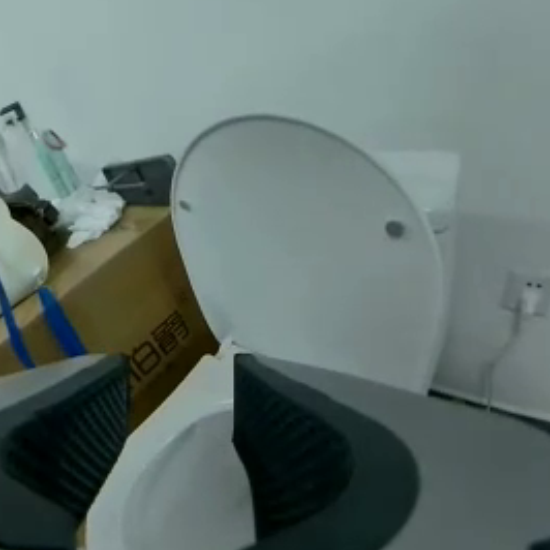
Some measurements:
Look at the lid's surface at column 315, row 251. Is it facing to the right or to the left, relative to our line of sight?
To the left.
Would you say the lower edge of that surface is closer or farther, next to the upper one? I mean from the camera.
Farther.
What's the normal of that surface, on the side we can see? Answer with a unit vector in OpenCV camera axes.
(-0.55, 0.55, -0.62)
